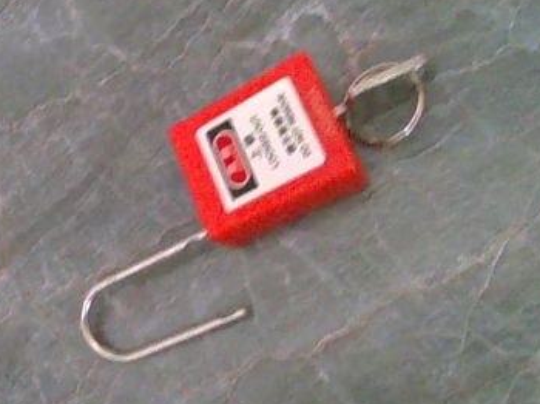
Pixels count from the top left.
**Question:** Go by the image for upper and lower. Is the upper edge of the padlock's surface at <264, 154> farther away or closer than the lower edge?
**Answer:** Farther away

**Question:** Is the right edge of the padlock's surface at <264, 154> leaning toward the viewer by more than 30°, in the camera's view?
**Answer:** No

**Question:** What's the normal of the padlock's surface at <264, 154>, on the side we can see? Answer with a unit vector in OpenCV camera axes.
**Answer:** x=-0.28, y=-0.17, z=-0.95

